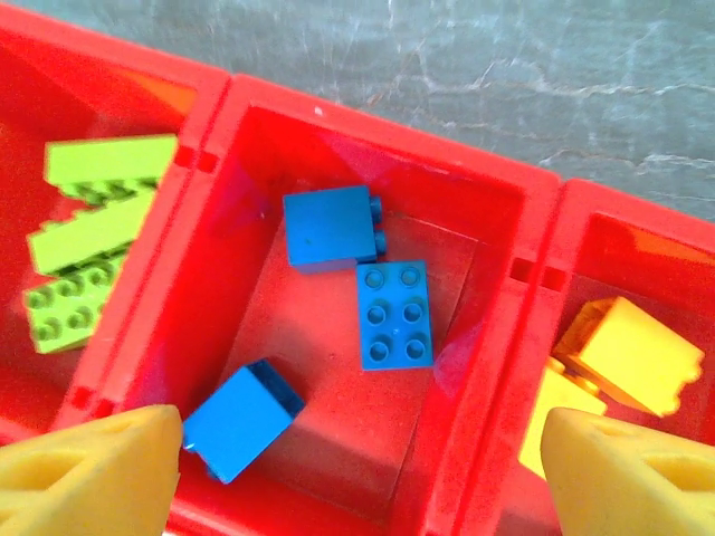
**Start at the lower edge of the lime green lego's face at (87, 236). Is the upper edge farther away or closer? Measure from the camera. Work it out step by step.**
Normal (right, down, forward): (-0.06, -0.09, -0.99)
Result: farther away

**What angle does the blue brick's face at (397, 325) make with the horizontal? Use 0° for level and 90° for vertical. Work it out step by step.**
Normal (right, down, forward): (-0.08, -0.12, -0.99)
Up: (-0.08, -0.15, -0.99)
Result: 2 deg

